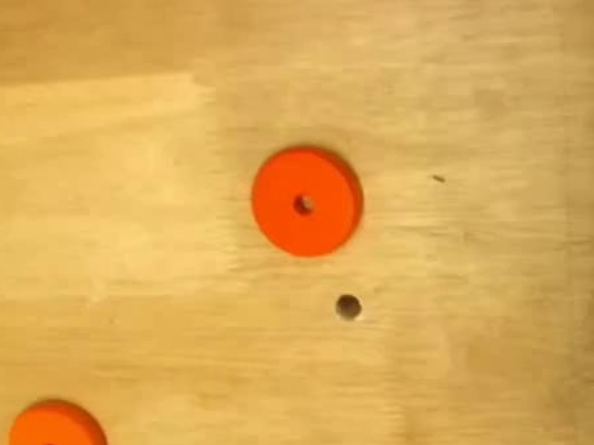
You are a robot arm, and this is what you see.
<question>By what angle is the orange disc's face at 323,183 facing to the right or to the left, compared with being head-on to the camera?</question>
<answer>14 degrees left</answer>
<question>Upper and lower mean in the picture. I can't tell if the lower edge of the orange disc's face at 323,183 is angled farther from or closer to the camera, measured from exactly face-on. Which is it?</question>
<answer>farther</answer>
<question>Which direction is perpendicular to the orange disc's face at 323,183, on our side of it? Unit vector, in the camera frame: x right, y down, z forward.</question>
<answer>[-0.27, 0.21, -0.94]</answer>
